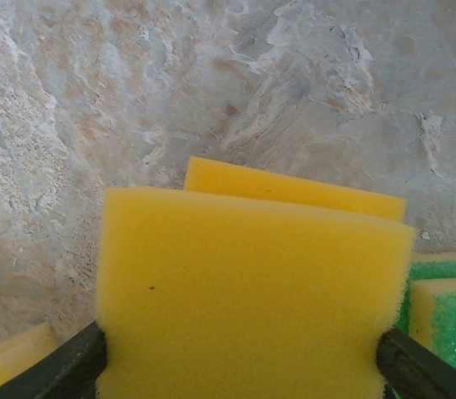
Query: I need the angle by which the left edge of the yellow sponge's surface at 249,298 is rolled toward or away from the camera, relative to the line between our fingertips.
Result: Toward the camera by 3°.
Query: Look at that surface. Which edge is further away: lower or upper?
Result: The lower edge.
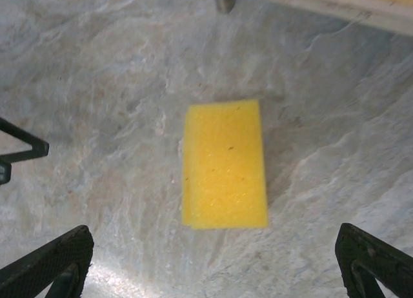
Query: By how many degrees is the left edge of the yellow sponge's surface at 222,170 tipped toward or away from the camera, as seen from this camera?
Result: Away from the camera by 7°.
